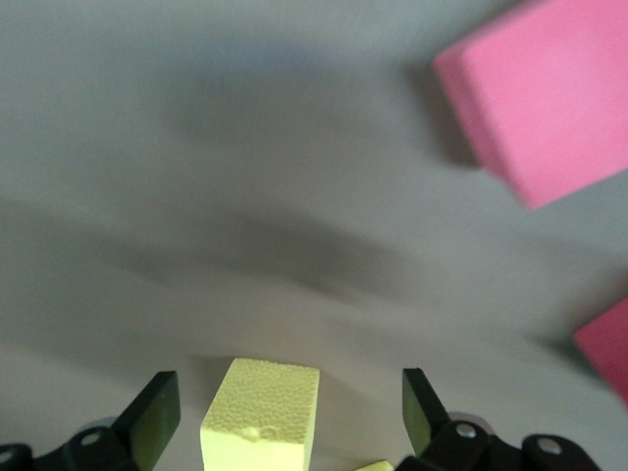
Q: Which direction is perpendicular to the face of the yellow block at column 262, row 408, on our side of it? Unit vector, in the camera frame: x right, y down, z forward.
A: x=0.03, y=-0.90, z=-0.43
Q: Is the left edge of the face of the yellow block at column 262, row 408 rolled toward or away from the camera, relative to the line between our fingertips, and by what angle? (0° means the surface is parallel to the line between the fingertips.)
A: 2 degrees toward the camera
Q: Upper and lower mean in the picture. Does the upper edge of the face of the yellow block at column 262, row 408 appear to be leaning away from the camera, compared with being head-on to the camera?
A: Yes
